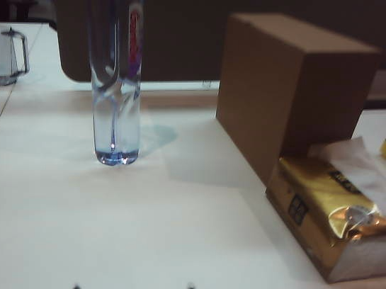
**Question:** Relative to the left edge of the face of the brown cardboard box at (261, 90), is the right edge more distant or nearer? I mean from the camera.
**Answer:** nearer

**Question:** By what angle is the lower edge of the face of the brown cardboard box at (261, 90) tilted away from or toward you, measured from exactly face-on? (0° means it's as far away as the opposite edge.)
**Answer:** 1 degree away from me

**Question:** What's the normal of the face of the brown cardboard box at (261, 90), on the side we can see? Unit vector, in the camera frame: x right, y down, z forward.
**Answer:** x=-0.97, y=0.06, z=-0.24

